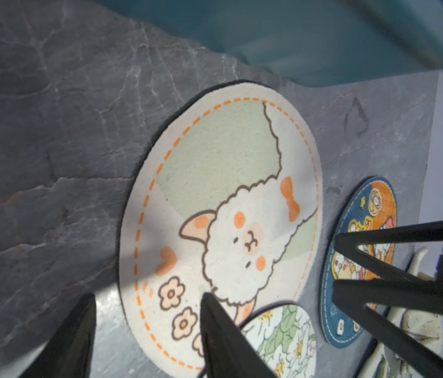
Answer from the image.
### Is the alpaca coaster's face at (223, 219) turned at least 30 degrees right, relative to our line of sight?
yep

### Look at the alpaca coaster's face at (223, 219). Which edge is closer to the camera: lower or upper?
the upper edge

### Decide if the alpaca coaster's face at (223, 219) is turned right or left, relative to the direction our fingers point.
right

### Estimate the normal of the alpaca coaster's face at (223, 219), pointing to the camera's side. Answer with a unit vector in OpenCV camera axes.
[0.72, 0.14, -0.68]

